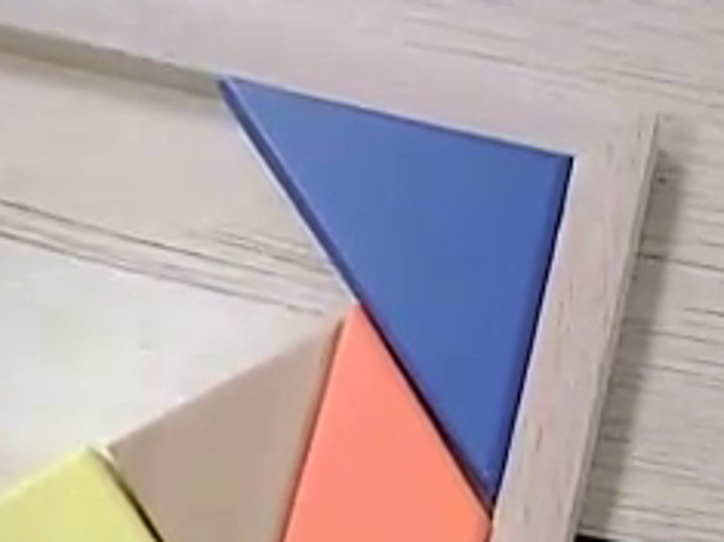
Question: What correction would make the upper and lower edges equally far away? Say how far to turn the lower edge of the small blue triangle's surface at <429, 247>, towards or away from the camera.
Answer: Turn it away from the camera by 23 degrees.

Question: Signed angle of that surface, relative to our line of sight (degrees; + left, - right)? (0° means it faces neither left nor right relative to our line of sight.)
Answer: 10

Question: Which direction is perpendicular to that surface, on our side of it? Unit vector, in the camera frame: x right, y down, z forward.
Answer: x=-0.20, y=-0.36, z=-0.91

